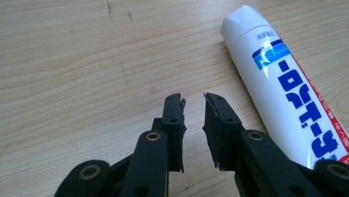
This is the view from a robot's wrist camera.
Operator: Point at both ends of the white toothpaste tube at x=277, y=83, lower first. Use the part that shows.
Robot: x=328, y=167 and x=233, y=11
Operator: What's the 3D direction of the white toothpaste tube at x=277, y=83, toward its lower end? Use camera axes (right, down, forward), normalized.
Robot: x=0.36, y=0.89, z=-0.29
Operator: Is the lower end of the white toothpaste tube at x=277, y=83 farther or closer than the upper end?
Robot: closer
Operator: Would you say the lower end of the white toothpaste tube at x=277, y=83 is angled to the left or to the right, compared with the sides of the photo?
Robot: right
